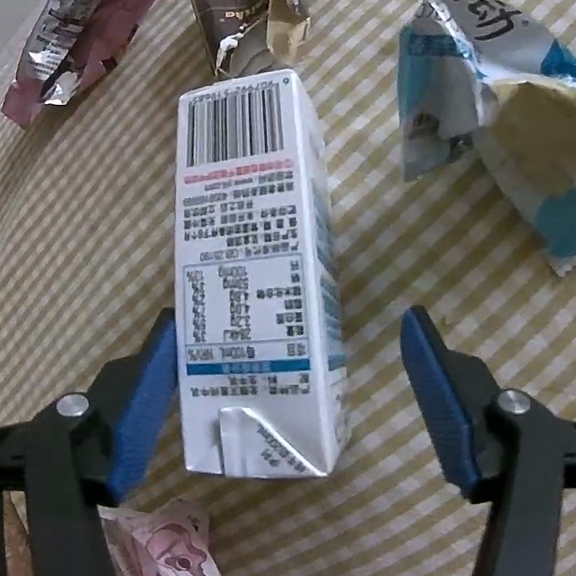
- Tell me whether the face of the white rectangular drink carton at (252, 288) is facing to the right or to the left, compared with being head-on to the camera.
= left
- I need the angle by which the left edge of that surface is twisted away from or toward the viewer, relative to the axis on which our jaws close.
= 15° away
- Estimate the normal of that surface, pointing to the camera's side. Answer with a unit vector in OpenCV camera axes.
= (-0.26, -0.11, -0.96)
